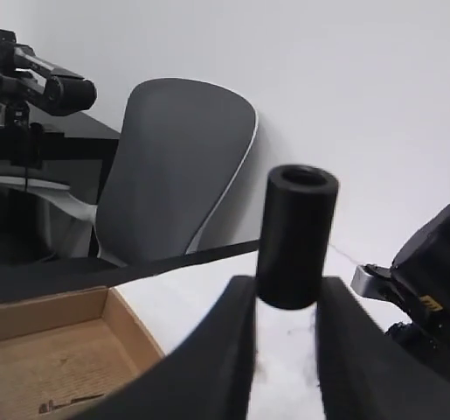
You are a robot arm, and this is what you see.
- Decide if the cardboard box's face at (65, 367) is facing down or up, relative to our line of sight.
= up
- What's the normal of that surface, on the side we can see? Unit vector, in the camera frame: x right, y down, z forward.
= x=0.18, y=-0.92, z=-0.35
